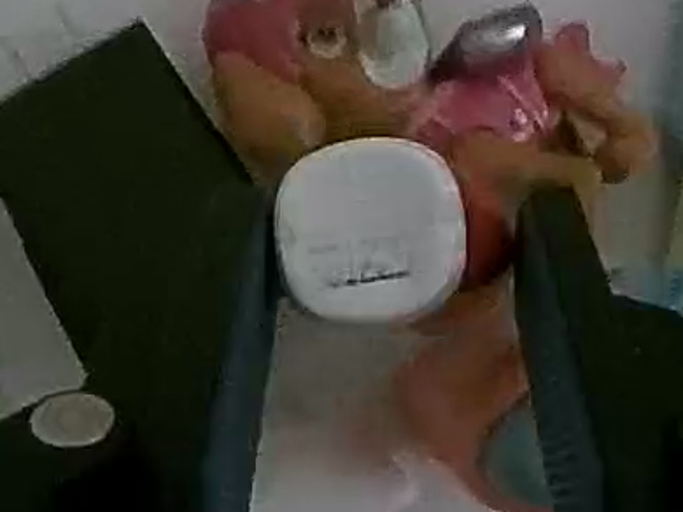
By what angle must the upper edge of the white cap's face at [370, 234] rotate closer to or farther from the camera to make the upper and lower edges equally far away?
Turn it closer to the camera by 6°.

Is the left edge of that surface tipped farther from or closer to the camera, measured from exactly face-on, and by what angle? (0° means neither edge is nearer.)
Farther by 7°.

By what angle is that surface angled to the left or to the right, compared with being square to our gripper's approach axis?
Left by 9°.

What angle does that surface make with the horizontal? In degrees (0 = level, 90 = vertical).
10°.

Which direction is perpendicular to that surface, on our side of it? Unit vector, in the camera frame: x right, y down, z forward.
[-0.15, -0.08, -0.99]

